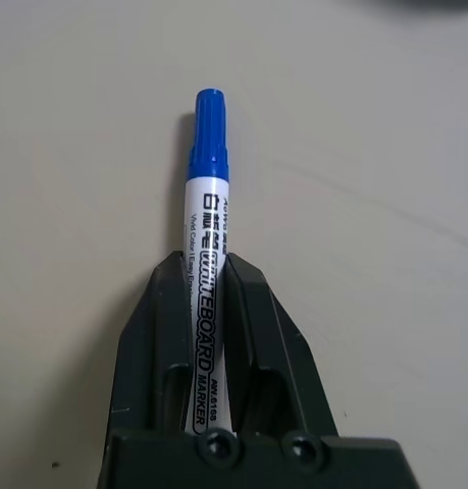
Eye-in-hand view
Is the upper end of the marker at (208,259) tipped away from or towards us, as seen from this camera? Away
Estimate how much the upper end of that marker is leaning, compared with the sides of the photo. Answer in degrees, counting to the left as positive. 0
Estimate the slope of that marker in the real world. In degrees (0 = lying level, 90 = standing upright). 1°
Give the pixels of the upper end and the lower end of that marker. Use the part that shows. (208,89) and (207,434)
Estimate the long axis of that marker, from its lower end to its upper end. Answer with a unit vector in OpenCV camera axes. [-0.01, -0.98, 0.20]
